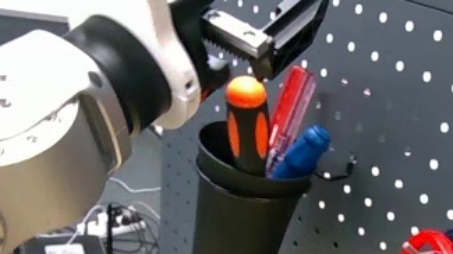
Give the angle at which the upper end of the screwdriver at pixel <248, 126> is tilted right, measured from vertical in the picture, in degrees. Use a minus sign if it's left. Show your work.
Ends: upper <246, 76>; lower <250, 175>
Result: -3

